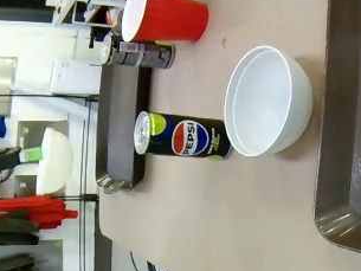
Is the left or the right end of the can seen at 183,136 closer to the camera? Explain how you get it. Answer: Ends: right 231,144; left 134,130
Axis, left to right (right, down, forward): x=0.91, y=0.14, z=0.39
Result: Left
